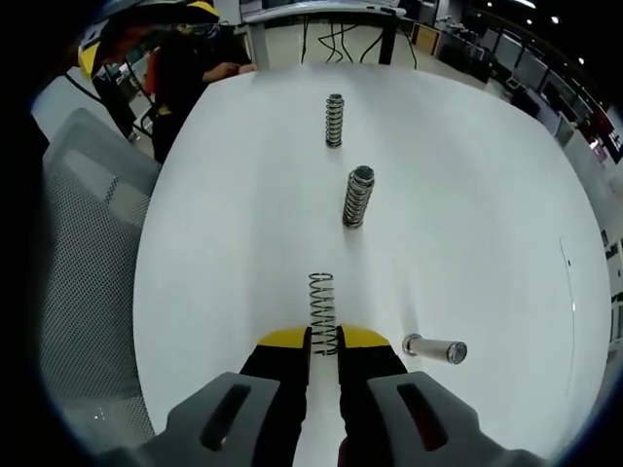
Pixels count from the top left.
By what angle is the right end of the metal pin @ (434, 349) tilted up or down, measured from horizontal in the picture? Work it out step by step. Ends: right (466, 354); left (402, 342)
Result: 11 degrees down
